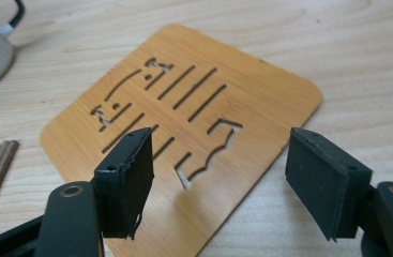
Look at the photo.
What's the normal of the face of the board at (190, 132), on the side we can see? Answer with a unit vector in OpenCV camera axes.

[-0.24, -0.49, -0.84]

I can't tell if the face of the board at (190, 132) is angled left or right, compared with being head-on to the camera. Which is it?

left

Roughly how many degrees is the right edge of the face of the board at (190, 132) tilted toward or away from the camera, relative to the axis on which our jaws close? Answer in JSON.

{"direction": "toward", "degrees": 13}

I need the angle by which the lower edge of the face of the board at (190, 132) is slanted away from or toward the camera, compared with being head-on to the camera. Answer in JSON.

{"direction": "toward", "degrees": 30}

